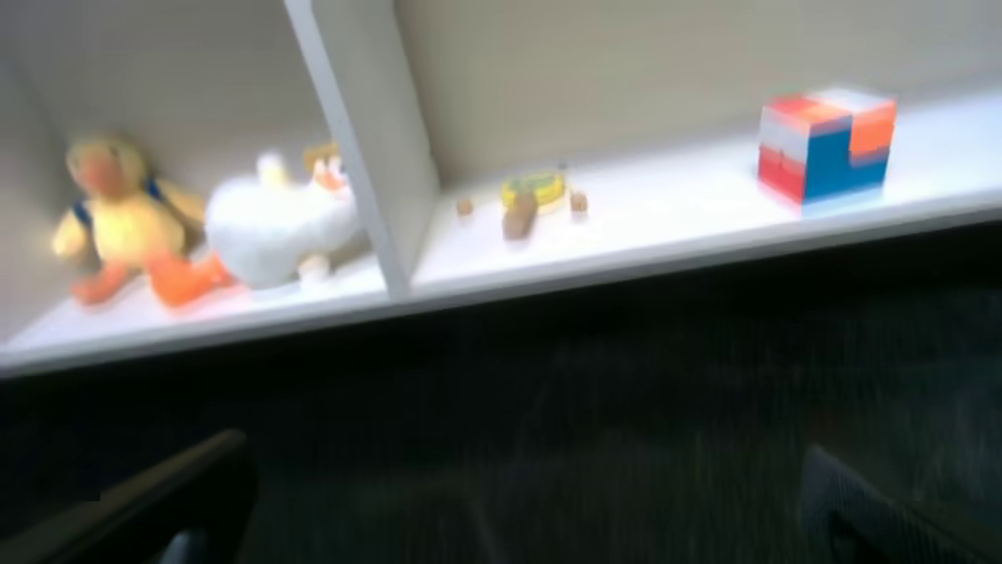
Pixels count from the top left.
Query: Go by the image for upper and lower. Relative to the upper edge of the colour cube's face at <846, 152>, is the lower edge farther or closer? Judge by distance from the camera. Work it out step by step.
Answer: Normal (right, down, forward): [0.08, 0.51, -0.85]
Result: Farther.
